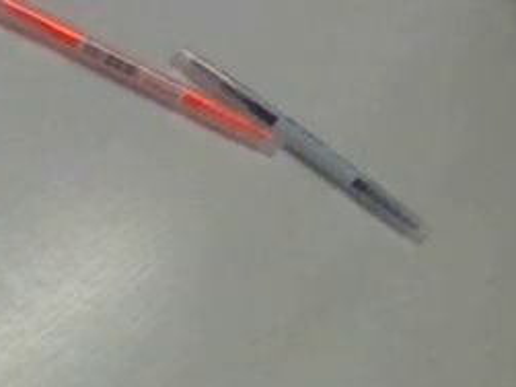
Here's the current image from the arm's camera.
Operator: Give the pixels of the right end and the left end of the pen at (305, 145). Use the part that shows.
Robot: (425, 235) and (178, 50)
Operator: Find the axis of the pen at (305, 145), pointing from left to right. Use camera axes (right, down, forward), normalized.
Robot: x=0.80, y=0.52, z=0.30
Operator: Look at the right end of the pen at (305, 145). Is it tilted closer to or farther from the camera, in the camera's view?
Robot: farther
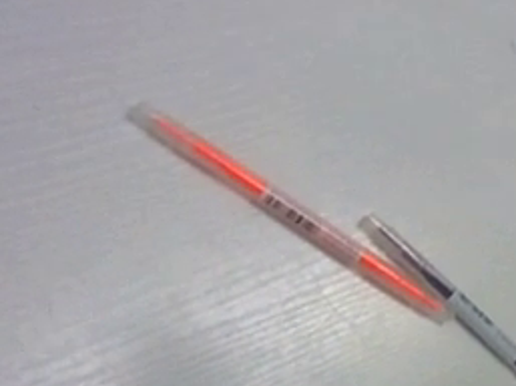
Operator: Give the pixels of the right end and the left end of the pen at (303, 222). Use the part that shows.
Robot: (446, 317) and (132, 107)
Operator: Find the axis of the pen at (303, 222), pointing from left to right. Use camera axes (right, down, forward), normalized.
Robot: x=0.82, y=0.56, z=0.08
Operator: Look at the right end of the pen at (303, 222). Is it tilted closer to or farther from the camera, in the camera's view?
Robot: farther
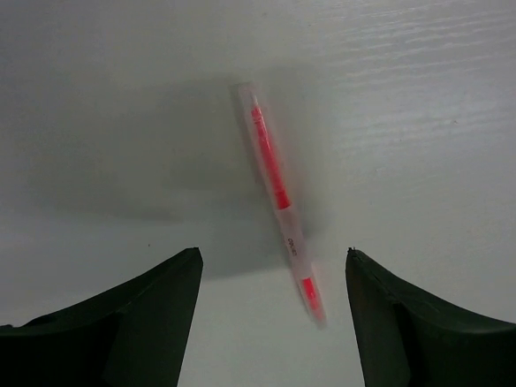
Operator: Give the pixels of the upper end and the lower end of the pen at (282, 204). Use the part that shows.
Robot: (244, 83) and (319, 324)
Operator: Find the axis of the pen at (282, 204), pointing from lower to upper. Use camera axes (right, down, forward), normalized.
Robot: x=-0.28, y=-0.79, z=-0.55
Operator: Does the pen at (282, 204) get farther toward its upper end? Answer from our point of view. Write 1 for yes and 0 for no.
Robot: 0
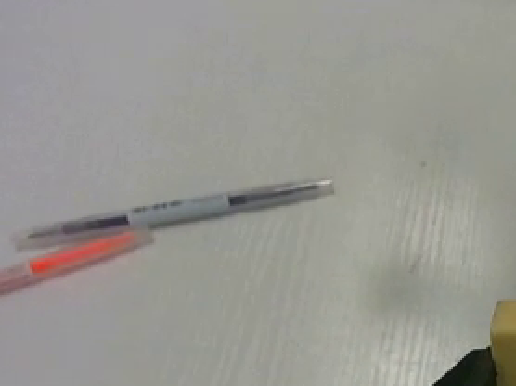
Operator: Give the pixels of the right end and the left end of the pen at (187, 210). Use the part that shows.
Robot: (332, 185) and (13, 239)
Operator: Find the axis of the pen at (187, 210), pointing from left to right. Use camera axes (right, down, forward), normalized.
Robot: x=0.97, y=-0.20, z=-0.10
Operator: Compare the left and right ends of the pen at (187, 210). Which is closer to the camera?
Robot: right
